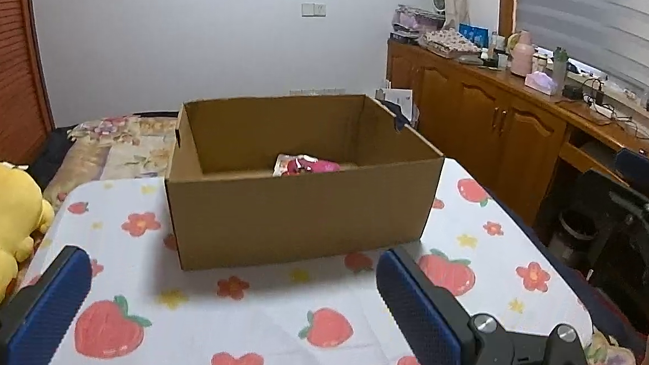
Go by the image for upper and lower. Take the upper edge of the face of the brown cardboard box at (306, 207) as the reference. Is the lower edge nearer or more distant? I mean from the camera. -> more distant
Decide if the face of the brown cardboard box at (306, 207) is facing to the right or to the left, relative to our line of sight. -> to the right
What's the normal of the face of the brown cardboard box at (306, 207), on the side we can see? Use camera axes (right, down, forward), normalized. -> [0.30, 0.56, -0.77]
